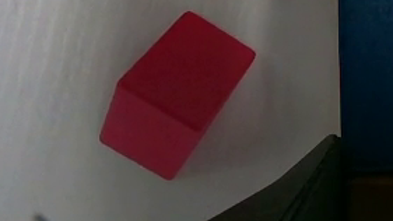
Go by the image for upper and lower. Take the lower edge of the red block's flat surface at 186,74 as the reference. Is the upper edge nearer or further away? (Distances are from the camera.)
further away
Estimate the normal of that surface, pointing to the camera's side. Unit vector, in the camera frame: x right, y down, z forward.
[0.23, -0.49, -0.84]
